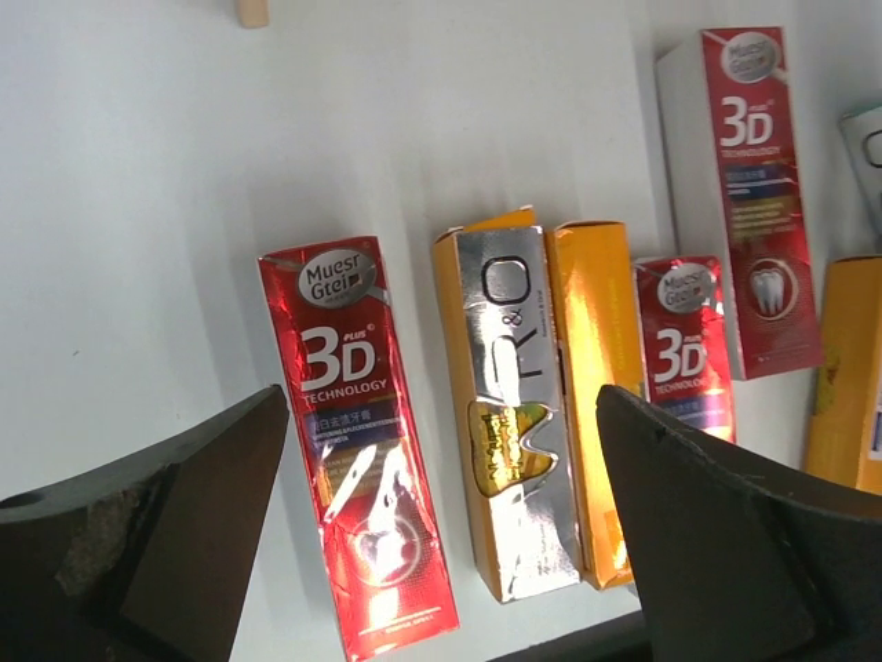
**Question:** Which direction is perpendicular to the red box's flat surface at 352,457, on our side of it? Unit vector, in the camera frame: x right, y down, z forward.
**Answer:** [0.21, 0.00, -0.98]

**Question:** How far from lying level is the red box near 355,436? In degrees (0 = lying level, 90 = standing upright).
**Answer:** 1°

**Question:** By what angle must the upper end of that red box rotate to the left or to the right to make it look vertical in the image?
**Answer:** Turn it to the right by 12°

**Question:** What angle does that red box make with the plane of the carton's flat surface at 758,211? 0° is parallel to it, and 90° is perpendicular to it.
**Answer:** 0°

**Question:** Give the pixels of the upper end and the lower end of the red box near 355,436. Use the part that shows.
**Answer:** 316,244 and 400,647

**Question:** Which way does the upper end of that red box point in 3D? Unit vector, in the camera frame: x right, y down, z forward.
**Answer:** [-0.19, -0.98, -0.04]

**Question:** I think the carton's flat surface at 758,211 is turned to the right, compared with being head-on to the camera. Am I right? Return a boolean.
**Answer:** True

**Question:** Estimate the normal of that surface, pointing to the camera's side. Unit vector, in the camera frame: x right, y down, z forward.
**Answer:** [0.20, 0.00, -0.98]

